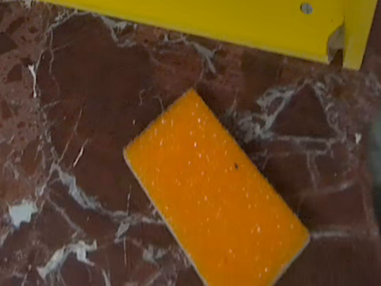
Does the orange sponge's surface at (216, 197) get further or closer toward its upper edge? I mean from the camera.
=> Further.
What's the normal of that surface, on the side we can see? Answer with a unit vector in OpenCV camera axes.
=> x=-0.10, y=-0.29, z=-0.95
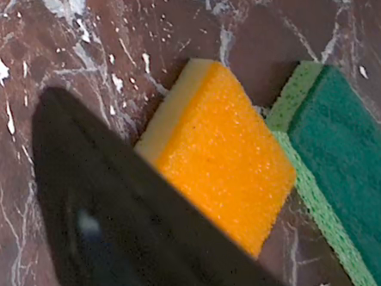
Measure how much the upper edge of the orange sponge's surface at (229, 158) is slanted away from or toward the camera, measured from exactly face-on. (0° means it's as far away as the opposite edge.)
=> 0°.
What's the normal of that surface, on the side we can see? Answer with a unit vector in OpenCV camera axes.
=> x=0.79, y=0.00, z=-0.61
